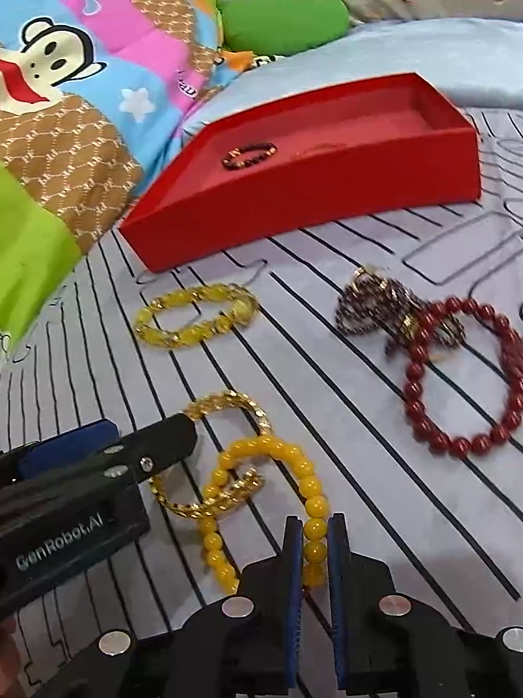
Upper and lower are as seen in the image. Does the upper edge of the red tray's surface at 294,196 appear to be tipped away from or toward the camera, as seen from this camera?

Toward.

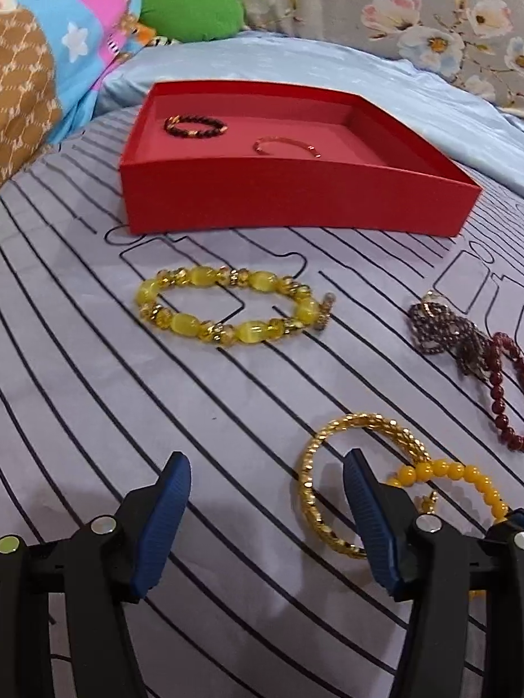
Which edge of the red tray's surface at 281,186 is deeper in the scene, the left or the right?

Right.

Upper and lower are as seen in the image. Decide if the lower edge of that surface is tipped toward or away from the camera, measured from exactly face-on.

Away.

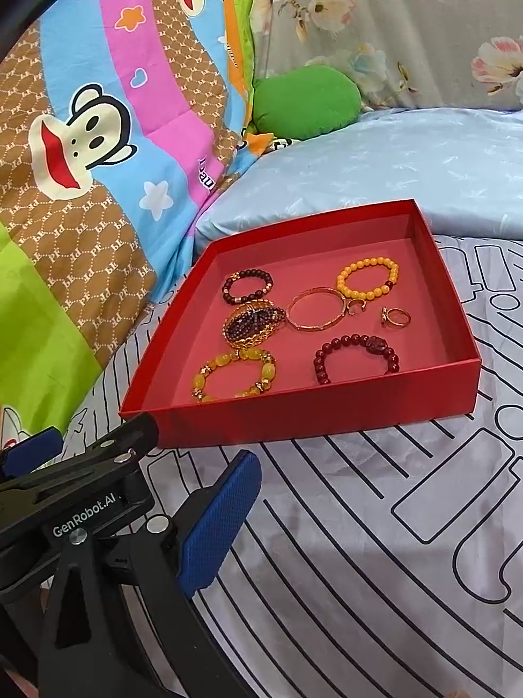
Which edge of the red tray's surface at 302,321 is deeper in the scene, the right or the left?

Left.

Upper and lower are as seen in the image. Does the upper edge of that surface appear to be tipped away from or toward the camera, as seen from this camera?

Away.

